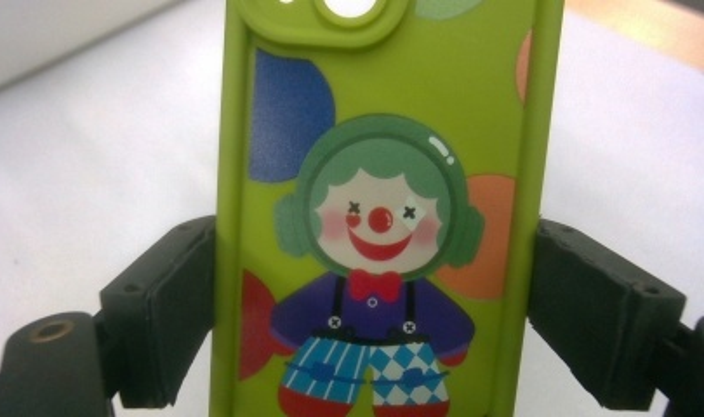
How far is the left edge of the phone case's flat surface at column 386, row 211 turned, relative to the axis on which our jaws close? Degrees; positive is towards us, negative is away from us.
-2
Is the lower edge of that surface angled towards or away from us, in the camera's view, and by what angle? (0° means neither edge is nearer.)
Away by 7 degrees
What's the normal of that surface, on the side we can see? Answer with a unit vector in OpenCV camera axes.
[0.02, 0.11, -0.99]
